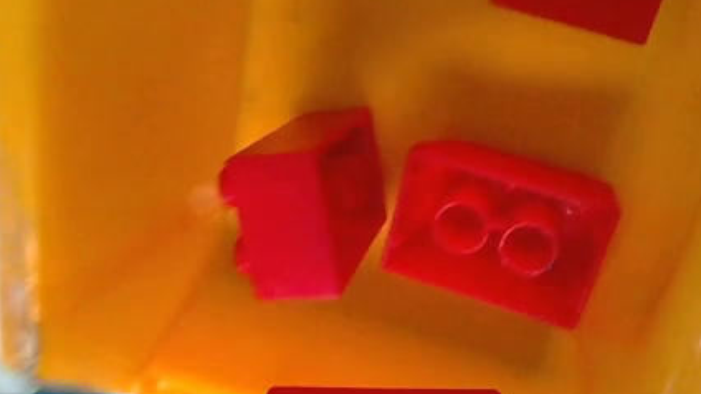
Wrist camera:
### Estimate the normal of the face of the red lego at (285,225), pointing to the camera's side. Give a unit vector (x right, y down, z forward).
[-0.25, 0.29, -0.92]

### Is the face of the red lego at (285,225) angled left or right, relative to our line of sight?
Left

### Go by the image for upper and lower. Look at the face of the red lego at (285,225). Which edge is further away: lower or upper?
Lower

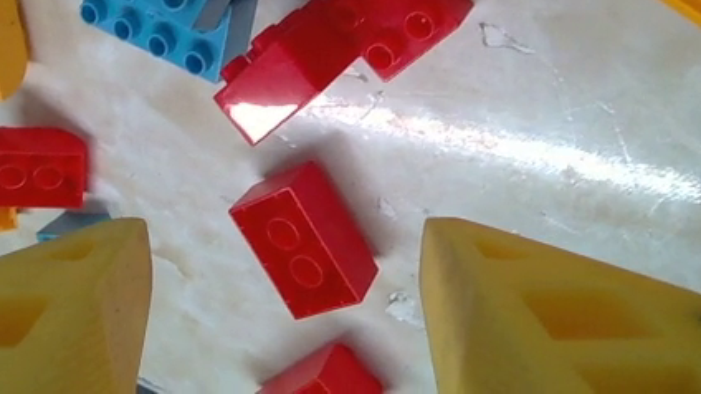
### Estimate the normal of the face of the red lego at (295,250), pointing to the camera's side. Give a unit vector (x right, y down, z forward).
[-0.34, 0.49, -0.80]

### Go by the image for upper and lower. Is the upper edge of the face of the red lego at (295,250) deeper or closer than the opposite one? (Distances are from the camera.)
Closer

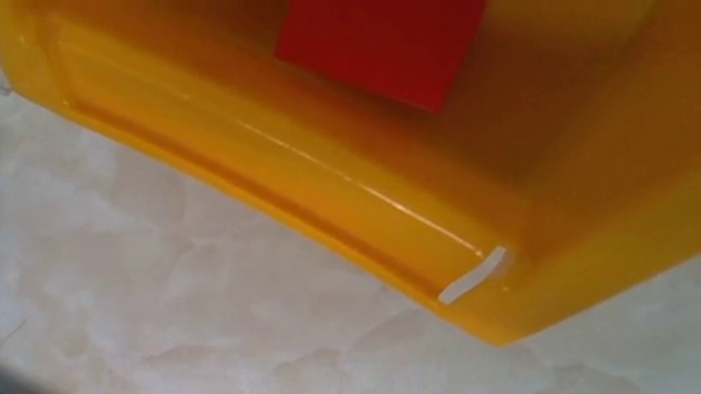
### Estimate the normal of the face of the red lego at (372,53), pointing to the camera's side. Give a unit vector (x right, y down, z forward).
[-0.14, 0.18, -0.97]

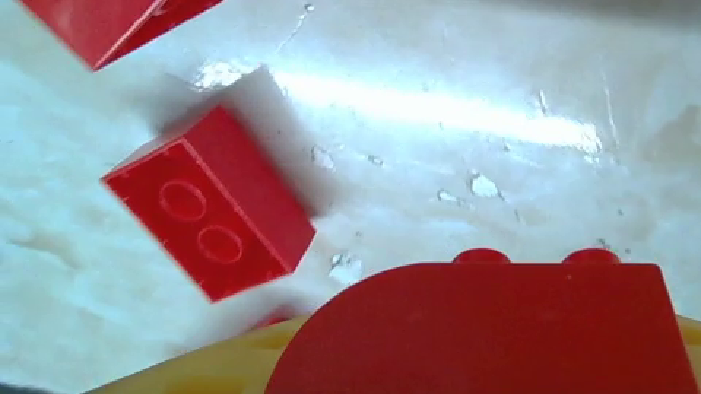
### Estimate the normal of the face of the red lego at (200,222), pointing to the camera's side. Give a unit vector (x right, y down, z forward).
[-0.26, 0.54, -0.80]

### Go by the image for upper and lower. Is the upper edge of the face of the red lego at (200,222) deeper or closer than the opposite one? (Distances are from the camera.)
Closer

